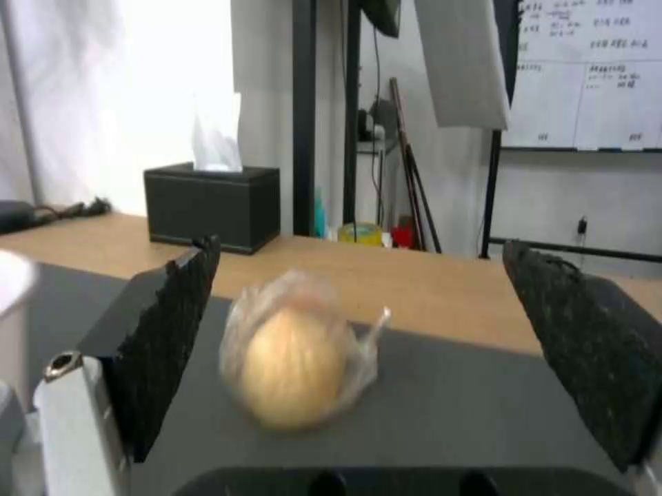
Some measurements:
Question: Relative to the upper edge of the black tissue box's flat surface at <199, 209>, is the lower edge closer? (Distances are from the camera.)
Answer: No.

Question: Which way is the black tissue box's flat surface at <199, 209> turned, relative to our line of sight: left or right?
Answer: Left.

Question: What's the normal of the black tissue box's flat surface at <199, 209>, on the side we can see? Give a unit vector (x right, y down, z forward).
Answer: x=-0.25, y=0.30, z=-0.92

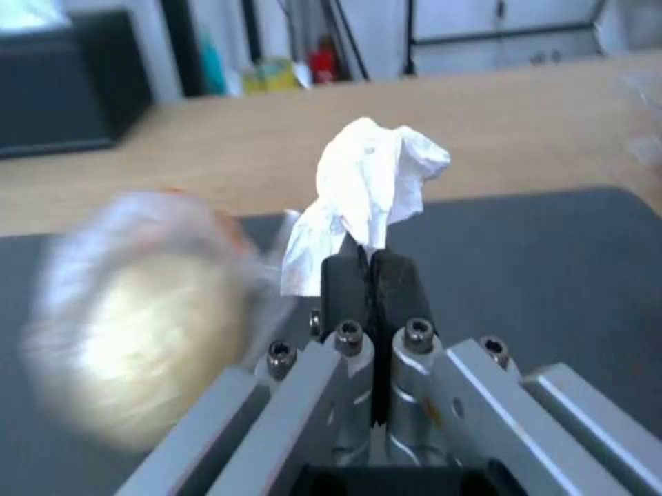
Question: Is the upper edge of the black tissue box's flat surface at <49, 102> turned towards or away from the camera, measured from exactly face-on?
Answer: Towards the camera.

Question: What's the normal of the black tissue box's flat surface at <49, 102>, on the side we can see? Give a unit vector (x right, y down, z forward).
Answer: x=0.02, y=0.63, z=-0.77

